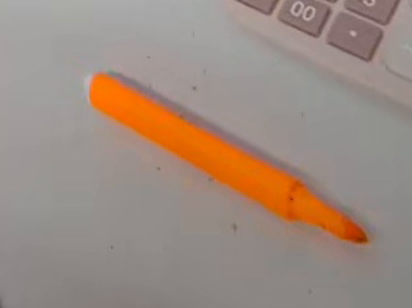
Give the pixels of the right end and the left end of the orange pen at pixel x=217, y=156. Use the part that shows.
x=368, y=242 and x=88, y=83
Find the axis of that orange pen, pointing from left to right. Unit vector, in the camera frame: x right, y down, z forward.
[0.83, 0.36, -0.43]
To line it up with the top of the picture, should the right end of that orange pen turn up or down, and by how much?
turn it 30 degrees up
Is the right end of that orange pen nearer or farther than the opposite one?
nearer
